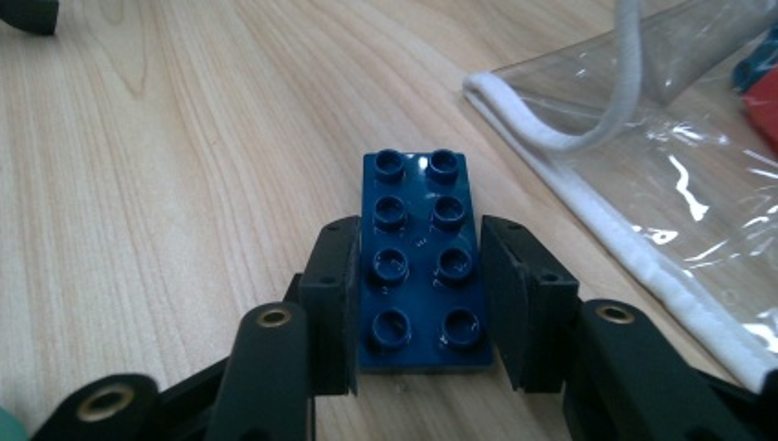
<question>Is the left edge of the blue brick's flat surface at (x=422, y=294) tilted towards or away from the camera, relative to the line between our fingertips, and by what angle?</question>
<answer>1° towards the camera</answer>
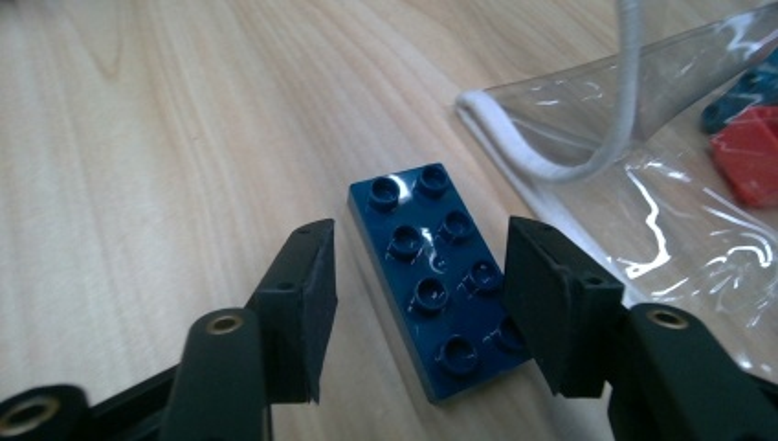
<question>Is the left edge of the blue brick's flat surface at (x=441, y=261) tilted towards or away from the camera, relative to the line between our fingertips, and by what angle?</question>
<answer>8° towards the camera</answer>
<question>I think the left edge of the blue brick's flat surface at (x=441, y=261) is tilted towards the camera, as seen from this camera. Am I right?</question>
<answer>yes</answer>
